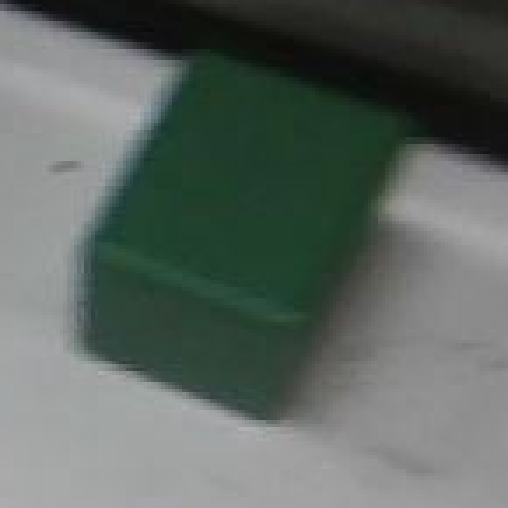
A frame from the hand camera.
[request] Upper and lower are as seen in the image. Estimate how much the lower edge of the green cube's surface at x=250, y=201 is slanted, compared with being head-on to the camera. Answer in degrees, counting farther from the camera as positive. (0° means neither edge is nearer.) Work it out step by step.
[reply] Normal (right, down, forward): x=0.03, y=-0.40, z=-0.92
Result: -25
